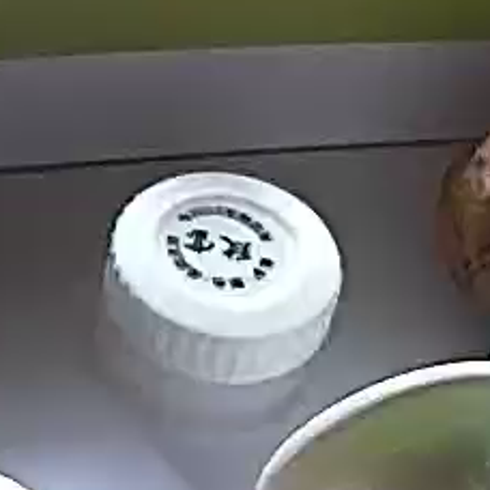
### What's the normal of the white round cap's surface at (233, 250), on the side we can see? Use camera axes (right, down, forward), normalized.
(0.17, -0.68, -0.71)

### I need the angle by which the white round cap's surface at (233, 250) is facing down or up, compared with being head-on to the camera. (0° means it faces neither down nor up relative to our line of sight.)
up by 44 deg

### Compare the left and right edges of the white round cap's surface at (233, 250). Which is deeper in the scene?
right

